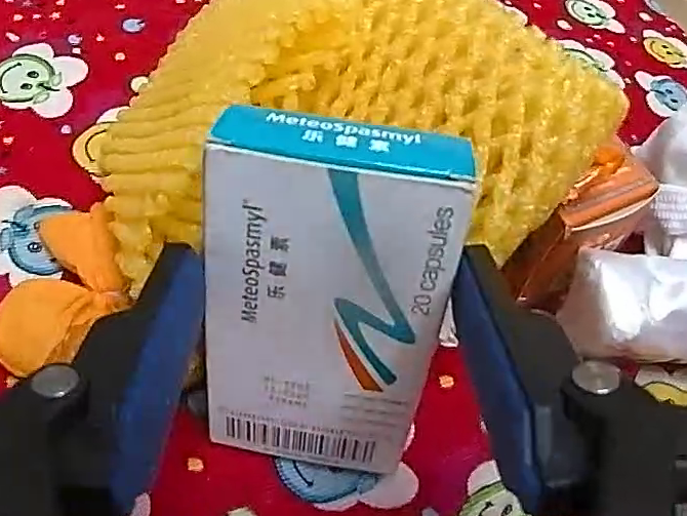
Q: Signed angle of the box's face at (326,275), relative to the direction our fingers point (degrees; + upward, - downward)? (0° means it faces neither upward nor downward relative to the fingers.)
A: -4
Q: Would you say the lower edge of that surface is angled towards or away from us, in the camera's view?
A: Away.
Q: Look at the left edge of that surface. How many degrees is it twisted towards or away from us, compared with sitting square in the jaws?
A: 6 degrees away.
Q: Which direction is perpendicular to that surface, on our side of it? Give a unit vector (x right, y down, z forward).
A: x=-0.09, y=0.55, z=-0.83
